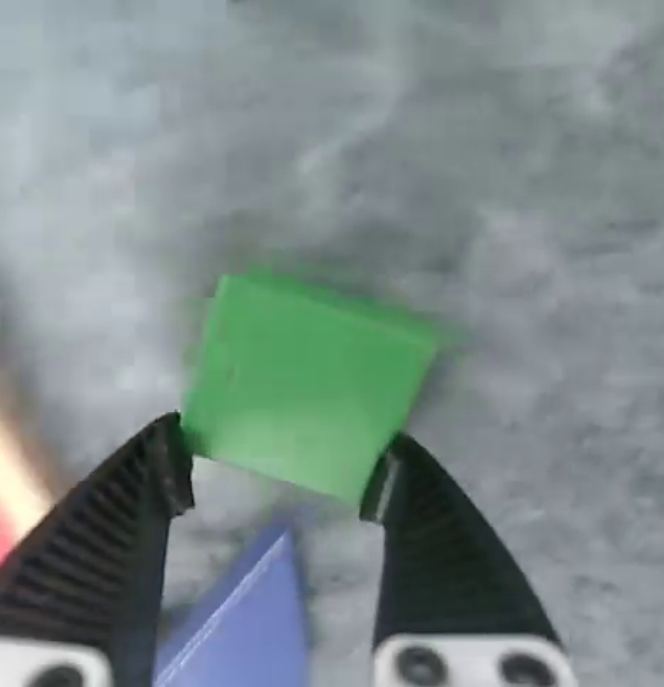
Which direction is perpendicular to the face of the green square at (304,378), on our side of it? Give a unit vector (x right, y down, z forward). [-0.01, 0.41, -0.91]
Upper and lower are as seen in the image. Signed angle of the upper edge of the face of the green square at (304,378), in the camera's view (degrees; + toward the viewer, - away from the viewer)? 27
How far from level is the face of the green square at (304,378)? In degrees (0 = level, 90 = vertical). 2 degrees.
